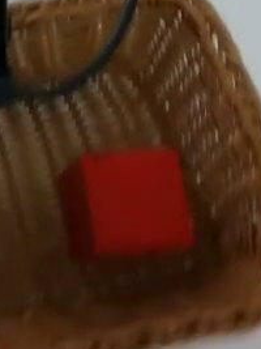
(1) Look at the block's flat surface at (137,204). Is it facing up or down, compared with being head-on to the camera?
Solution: up
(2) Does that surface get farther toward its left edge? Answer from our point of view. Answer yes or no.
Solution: no
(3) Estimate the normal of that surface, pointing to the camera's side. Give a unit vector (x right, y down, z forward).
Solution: (0.29, -0.34, -0.89)
